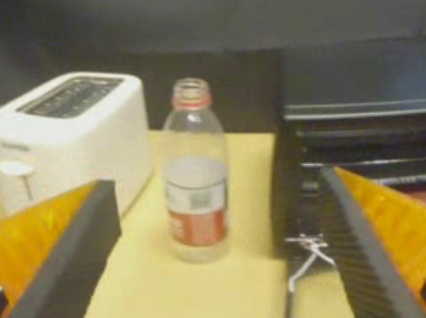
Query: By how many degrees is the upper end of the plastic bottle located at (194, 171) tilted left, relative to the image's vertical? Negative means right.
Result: 2
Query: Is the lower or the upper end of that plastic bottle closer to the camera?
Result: upper
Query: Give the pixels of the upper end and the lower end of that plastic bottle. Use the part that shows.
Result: (191, 78) and (198, 262)
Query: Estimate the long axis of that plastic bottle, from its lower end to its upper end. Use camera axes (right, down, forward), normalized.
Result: (-0.02, -0.89, -0.45)
